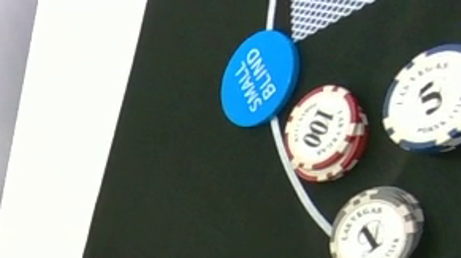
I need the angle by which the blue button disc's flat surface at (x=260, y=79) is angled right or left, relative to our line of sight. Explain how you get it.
Normal (right, down, forward): (-0.68, -0.17, -0.71)
Result: Left by 42 deg

